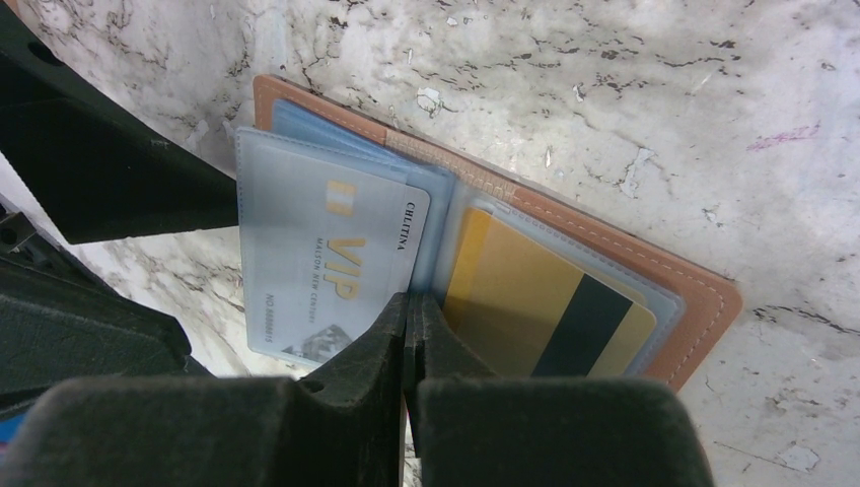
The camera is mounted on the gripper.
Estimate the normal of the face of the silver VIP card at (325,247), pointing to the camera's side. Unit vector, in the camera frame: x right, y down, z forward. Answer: (-0.22, 0.48, -0.85)
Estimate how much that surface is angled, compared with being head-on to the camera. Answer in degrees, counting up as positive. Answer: -32
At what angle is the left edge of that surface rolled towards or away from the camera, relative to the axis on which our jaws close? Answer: away from the camera by 13°
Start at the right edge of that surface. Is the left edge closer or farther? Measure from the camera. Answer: farther
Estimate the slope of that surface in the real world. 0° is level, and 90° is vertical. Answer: 21°
